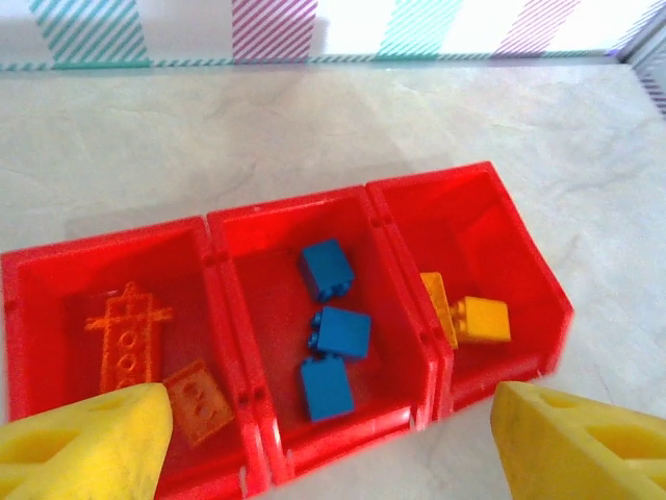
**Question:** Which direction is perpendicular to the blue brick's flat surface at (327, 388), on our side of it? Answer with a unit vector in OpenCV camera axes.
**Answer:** [0.20, -0.43, -0.88]

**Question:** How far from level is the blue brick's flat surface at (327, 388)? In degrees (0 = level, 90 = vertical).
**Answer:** 1 deg

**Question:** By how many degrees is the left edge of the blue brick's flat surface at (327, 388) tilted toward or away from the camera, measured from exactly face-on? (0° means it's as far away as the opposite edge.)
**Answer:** Toward the camera by 11 deg

